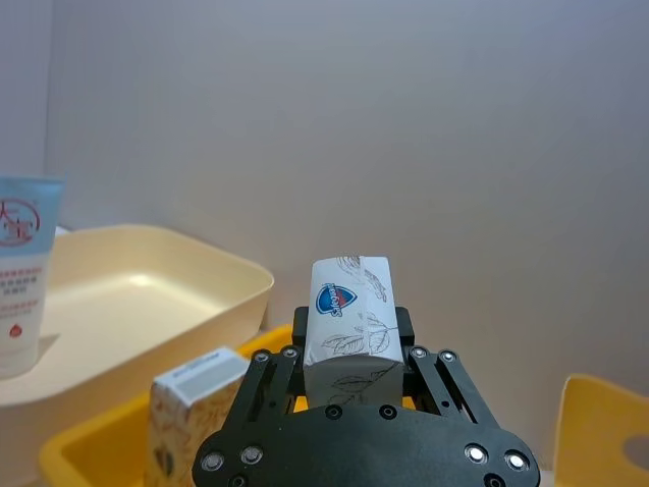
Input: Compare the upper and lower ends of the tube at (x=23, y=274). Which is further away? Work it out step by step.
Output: Ends: upper (x=31, y=176); lower (x=15, y=376)
Axis, lower to upper (right, down, forward): x=0.15, y=-0.98, z=-0.10
Result: Lower.
